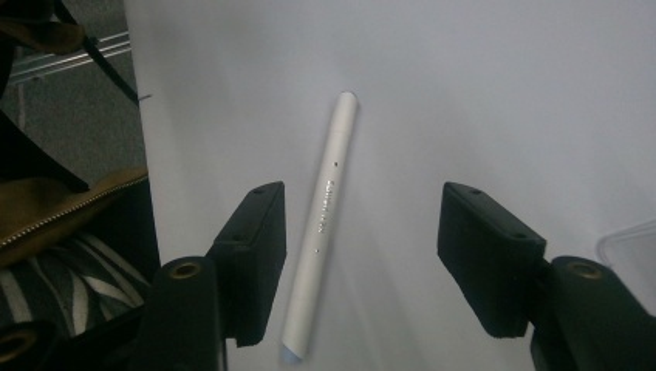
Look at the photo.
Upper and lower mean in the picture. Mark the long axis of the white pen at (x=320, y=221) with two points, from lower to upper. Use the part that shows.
(x=290, y=362) and (x=347, y=92)
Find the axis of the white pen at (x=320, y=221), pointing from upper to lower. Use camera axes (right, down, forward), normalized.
x=-0.20, y=0.93, z=-0.30
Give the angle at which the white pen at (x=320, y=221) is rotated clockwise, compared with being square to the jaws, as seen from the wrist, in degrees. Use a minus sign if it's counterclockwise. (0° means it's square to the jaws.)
14
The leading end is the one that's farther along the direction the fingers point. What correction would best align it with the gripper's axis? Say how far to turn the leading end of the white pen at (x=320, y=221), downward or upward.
Turn it downward by 54°.
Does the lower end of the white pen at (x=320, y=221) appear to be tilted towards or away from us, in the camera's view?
Towards us.
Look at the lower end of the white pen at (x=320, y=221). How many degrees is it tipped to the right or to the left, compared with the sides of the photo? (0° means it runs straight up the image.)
To the left by 12°.
